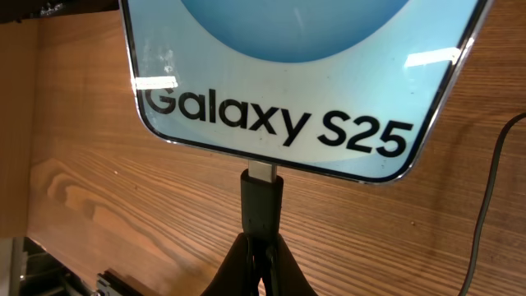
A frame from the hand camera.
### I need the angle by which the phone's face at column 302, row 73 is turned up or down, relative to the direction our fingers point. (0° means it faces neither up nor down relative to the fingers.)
down by 1 degree

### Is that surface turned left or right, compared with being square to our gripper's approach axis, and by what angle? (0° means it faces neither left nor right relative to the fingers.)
left by 14 degrees

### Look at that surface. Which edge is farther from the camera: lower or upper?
the lower edge

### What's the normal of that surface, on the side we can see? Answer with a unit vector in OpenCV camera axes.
(-0.23, 0.42, -0.87)

